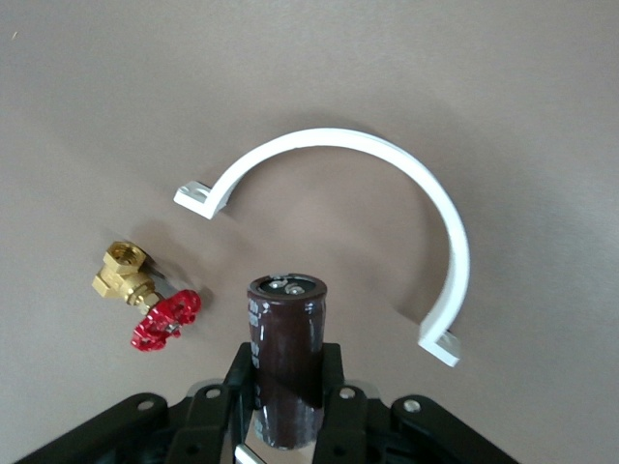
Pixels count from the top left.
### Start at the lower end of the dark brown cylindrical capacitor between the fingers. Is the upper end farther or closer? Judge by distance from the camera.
Closer.

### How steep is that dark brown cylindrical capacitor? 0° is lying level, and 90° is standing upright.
8 deg.

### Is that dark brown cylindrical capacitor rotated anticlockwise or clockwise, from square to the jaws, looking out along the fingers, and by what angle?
0 deg.

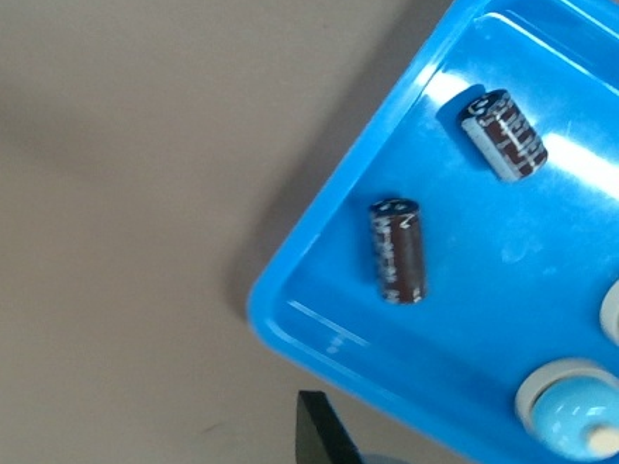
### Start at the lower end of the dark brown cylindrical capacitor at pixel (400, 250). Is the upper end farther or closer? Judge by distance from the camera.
Closer.

